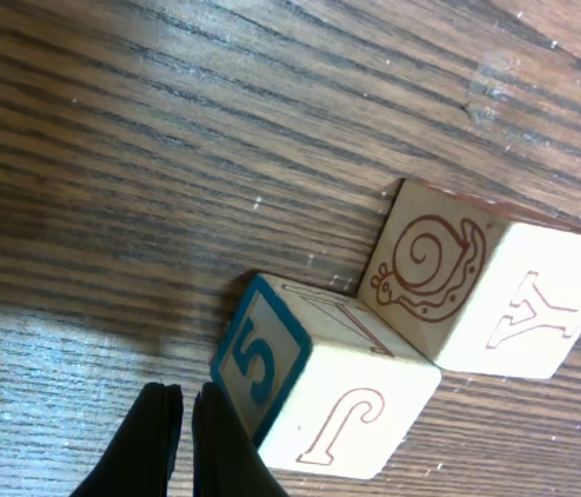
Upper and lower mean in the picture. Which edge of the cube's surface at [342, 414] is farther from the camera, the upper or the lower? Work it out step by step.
Normal (right, down, forward): [0.42, 0.37, -0.83]
Result: The lower edge.
